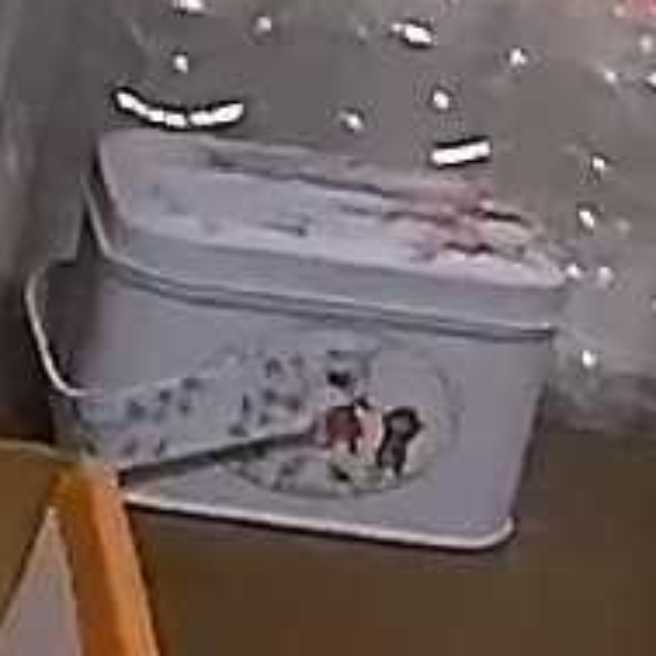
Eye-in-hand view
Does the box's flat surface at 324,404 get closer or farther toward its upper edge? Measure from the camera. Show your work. Normal (right, down, forward): (0.21, 0.29, -0.93)
Result: closer
